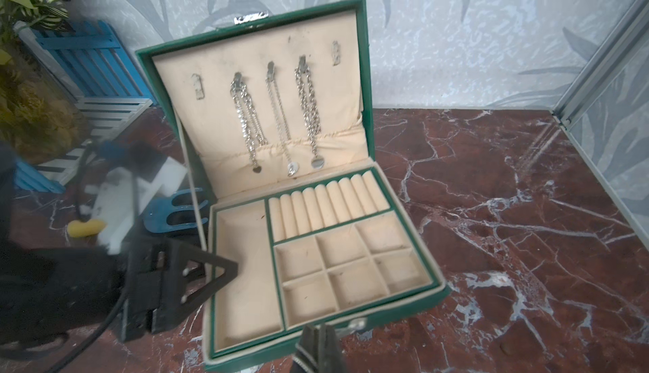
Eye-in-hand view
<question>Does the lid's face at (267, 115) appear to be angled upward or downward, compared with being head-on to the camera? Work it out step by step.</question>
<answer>Normal (right, down, forward): (0.18, 0.48, -0.86)
Result: down</answer>
